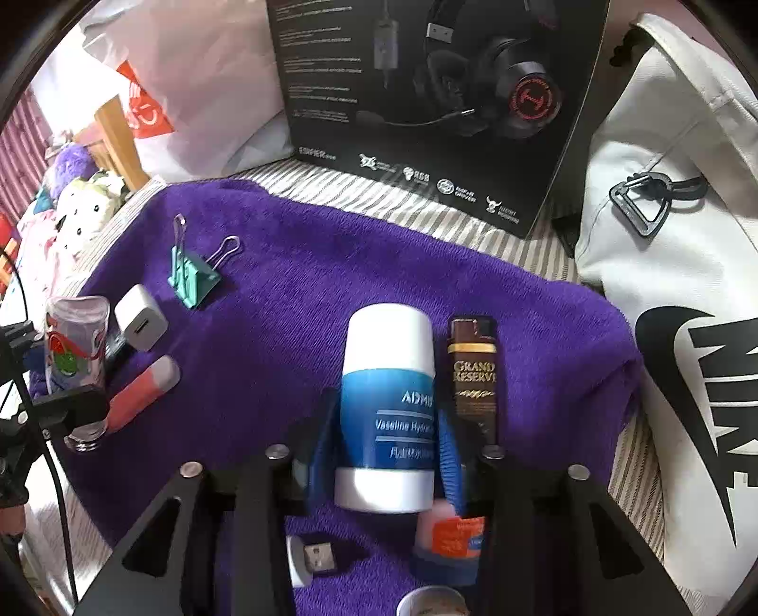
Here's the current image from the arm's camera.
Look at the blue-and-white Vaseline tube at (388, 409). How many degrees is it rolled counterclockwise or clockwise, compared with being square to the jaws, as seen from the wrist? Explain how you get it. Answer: Ends: upper (393, 303); lower (383, 514)
Axis, lower to upper (right, down, forward): x=0.06, y=-0.85, z=0.53
Fingers: x=0.02, y=-0.21, z=0.98
Result: CW by 4°.
